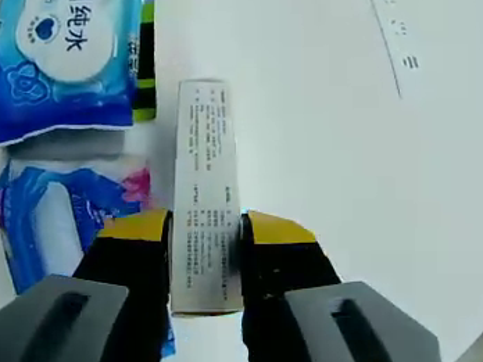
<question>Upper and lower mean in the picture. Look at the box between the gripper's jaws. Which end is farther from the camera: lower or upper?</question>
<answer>The upper end</answer>
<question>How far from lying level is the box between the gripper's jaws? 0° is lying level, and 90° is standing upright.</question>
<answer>27°</answer>
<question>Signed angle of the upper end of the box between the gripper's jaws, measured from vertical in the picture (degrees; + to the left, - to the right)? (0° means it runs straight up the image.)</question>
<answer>1</answer>
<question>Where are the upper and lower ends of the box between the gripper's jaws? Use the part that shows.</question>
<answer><204, 79> and <208, 314></answer>
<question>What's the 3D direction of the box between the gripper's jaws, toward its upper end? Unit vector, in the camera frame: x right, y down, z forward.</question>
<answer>x=-0.09, y=-0.90, z=0.42</answer>
